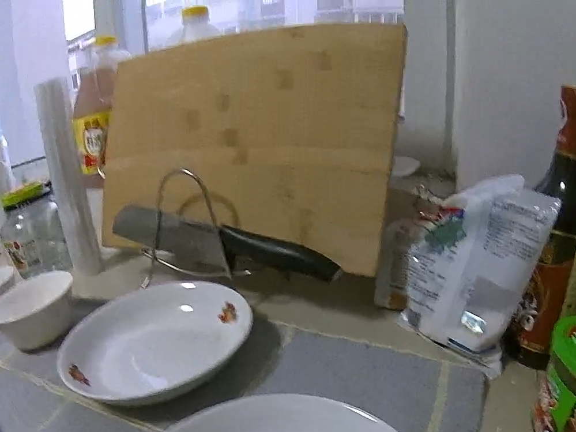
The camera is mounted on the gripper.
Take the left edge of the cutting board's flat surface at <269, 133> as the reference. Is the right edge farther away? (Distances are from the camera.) no
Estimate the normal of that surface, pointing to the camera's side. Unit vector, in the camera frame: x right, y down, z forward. x=-0.42, y=-0.03, z=-0.91
